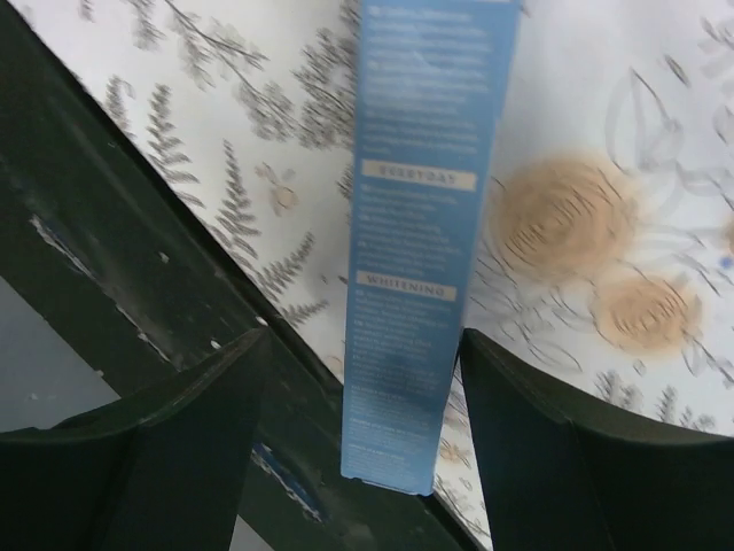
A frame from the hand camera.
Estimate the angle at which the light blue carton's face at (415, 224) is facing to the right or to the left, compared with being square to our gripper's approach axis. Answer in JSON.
{"direction": "left", "degrees": 17}
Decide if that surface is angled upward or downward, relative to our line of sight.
down
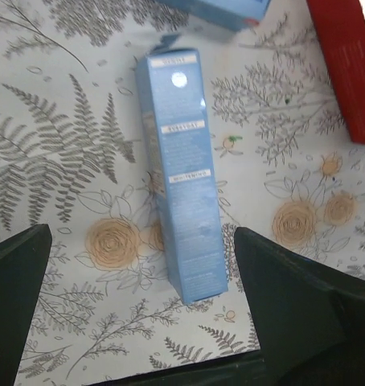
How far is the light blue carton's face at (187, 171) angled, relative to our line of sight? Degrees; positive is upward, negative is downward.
-7
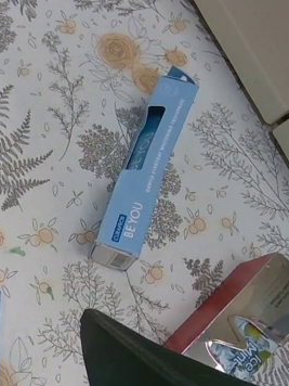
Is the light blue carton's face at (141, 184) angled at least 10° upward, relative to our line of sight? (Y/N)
Y
